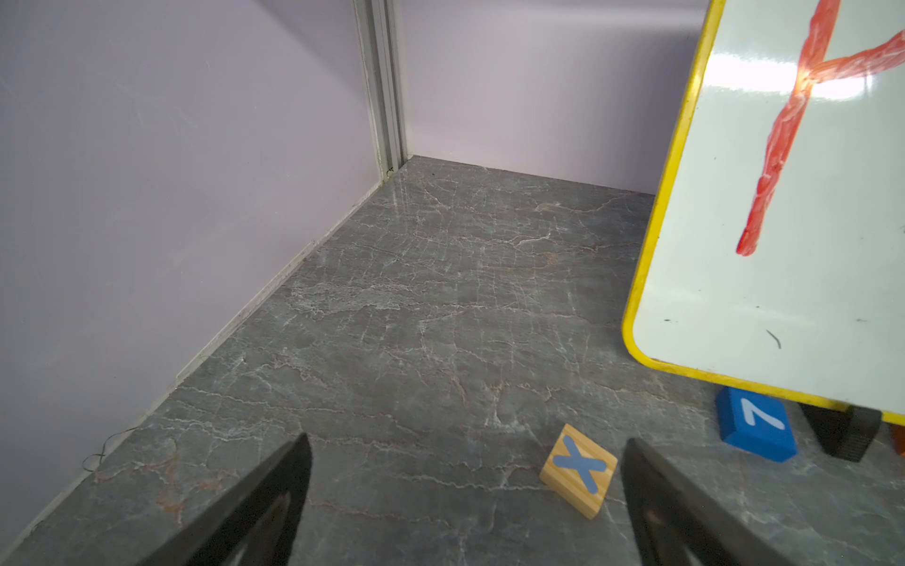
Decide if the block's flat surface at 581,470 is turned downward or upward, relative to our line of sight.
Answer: Up.
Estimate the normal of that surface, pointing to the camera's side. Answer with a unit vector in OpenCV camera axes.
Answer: (-0.02, -0.70, -0.71)
